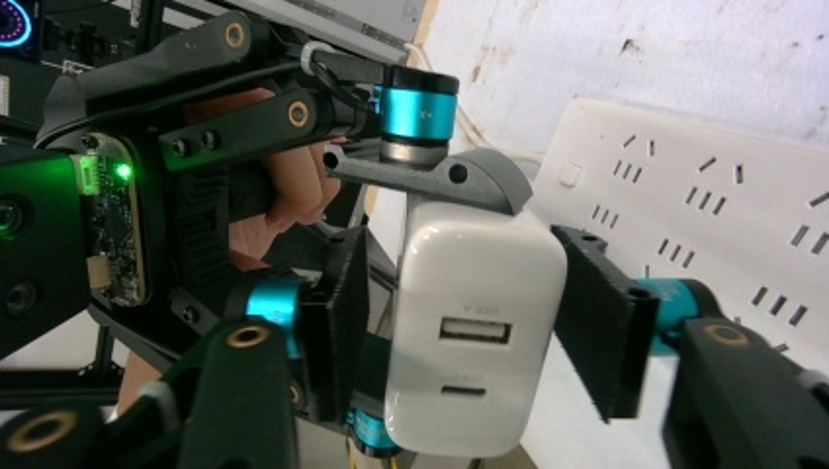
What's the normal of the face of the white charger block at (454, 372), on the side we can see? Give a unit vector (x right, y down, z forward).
(-0.08, 0.30, -0.95)
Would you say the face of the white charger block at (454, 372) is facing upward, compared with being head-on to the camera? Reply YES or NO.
NO
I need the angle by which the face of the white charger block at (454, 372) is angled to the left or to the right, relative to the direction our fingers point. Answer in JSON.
{"direction": "left", "degrees": 5}
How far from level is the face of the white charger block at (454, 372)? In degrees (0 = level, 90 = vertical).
62°
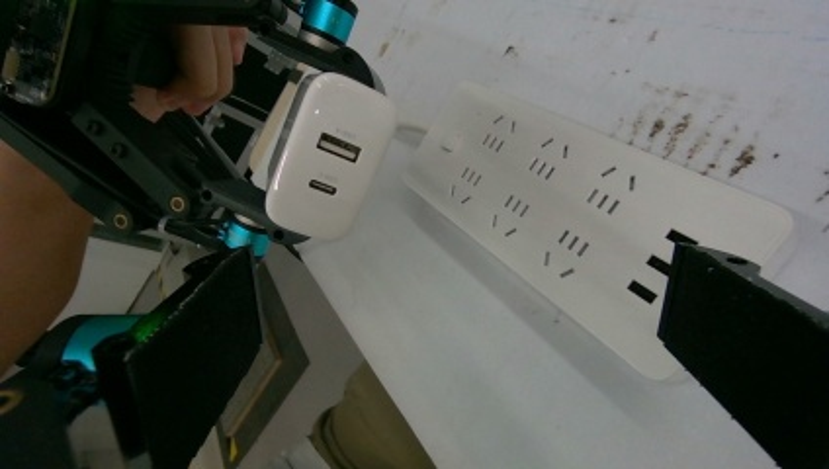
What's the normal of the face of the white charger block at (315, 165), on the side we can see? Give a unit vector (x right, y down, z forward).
(0.20, 0.30, -0.93)
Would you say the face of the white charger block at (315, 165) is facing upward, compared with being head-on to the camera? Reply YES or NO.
NO
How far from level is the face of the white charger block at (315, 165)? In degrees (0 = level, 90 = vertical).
64°
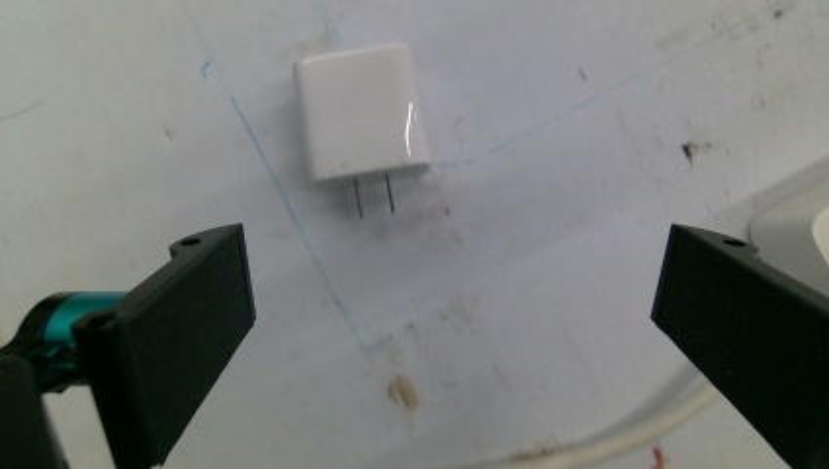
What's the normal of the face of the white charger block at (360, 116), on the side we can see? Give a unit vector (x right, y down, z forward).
(0.02, -0.07, -1.00)
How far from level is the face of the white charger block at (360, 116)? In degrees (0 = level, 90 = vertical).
1°
